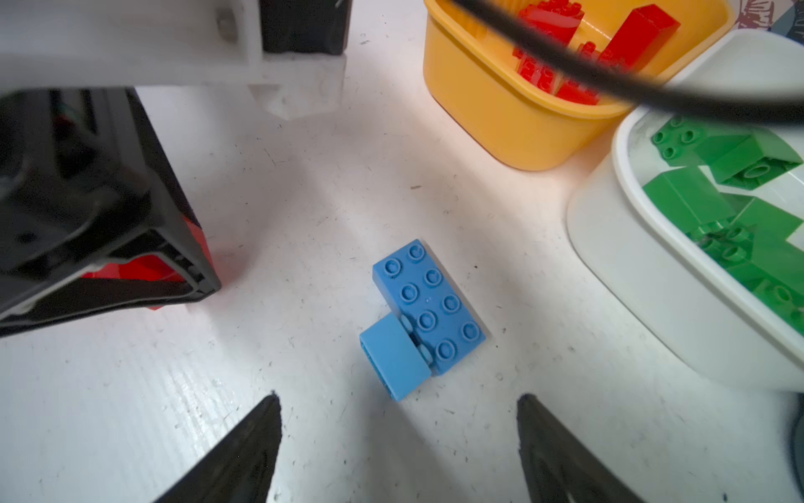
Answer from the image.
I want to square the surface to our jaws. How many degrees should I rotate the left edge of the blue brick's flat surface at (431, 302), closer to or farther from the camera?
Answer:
turn it farther from the camera by 6 degrees
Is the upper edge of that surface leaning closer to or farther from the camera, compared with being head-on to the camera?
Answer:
farther from the camera
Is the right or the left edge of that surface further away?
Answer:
the right edge
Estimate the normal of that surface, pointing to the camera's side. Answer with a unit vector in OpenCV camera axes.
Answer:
x=0.12, y=-0.41, z=-0.90
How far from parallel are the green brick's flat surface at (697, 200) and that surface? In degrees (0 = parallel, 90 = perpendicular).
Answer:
2 degrees
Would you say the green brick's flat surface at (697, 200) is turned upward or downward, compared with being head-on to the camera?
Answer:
upward
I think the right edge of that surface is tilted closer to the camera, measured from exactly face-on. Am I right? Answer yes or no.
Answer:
no
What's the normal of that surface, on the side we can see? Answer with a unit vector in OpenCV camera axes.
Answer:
x=0.08, y=-0.41, z=-0.91
